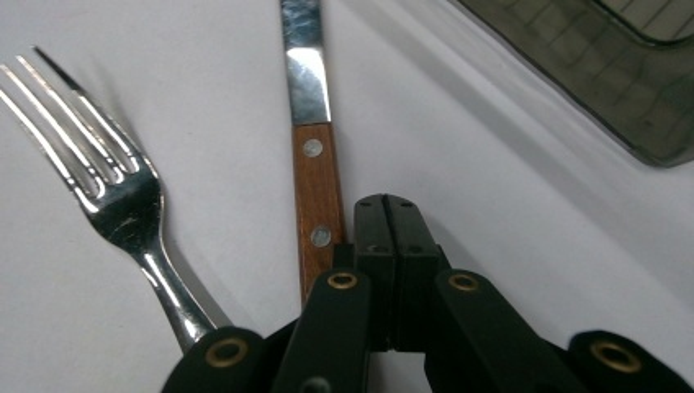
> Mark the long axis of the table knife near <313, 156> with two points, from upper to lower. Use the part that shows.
<301, 0> and <324, 298>
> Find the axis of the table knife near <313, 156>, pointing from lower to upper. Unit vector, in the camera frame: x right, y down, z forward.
x=-0.10, y=-0.95, z=0.30
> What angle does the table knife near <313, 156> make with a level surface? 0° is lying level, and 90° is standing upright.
2 degrees
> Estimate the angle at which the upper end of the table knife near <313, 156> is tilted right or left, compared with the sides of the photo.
4 degrees left
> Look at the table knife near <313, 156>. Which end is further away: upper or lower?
Upper
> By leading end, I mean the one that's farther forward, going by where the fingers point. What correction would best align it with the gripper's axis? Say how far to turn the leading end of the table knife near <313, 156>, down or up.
Turn it 55 degrees down
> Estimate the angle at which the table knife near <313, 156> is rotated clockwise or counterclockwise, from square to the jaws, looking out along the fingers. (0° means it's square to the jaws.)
7 degrees counterclockwise
